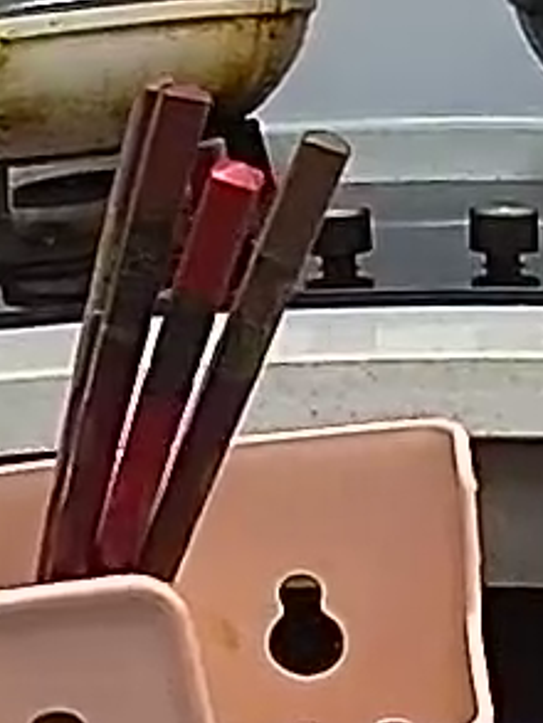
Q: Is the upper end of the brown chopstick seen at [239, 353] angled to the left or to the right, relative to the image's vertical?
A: Right.
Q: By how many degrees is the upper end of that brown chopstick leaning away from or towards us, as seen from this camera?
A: 23 deg towards.
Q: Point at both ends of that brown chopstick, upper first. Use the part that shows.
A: [331, 134] and [152, 575]
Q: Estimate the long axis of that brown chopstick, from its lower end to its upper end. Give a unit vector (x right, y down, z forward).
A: x=0.35, y=-0.86, z=-0.39
